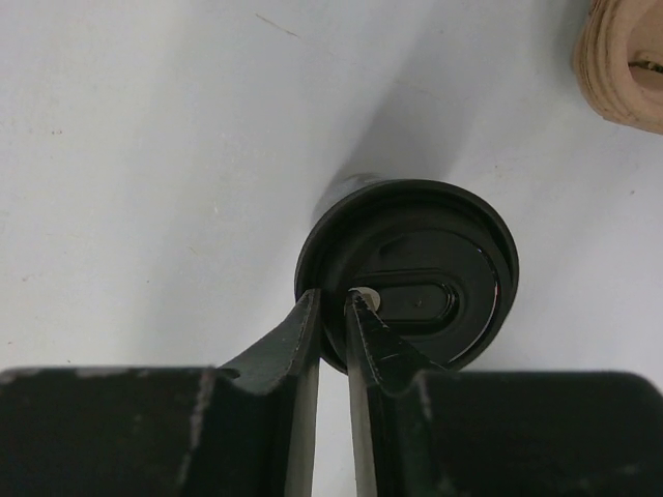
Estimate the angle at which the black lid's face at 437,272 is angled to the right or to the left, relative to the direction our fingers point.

5 degrees right.

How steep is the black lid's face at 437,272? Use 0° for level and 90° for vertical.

2 degrees.

